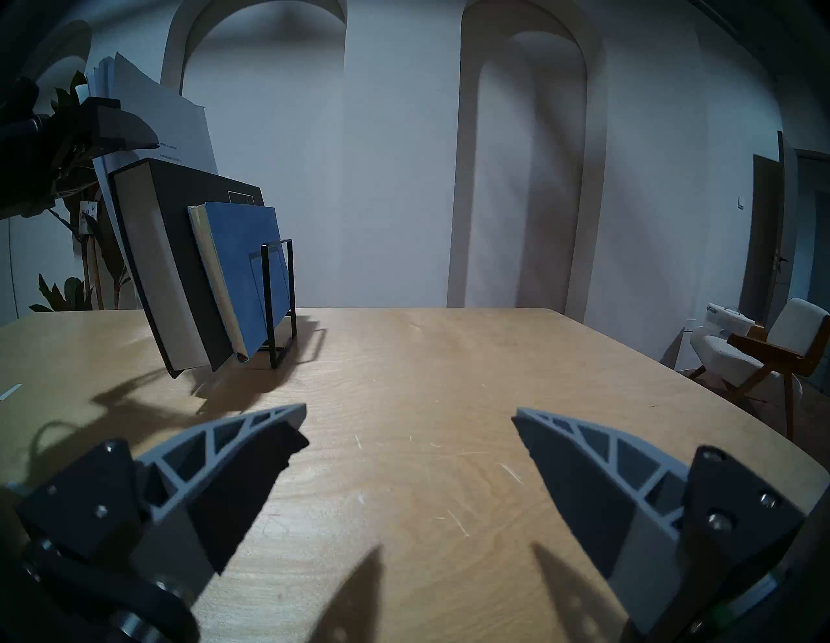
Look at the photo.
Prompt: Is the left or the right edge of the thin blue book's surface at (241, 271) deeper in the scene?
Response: right

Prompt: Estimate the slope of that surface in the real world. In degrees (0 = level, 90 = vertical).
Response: 82 degrees

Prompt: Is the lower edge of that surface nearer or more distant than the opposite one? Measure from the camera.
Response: nearer

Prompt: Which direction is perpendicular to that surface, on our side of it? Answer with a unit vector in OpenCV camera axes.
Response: x=0.99, y=-0.12, z=0.03

